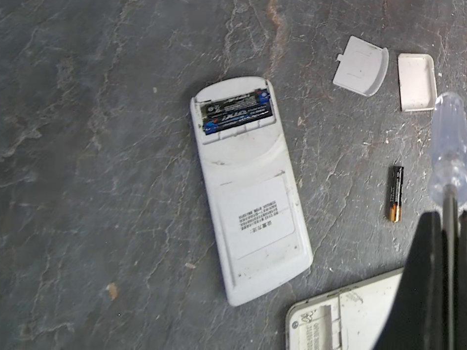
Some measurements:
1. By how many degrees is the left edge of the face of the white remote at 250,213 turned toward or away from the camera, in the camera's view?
2 deg away from the camera
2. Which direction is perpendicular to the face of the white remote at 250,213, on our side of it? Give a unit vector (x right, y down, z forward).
[-0.07, -0.05, -1.00]
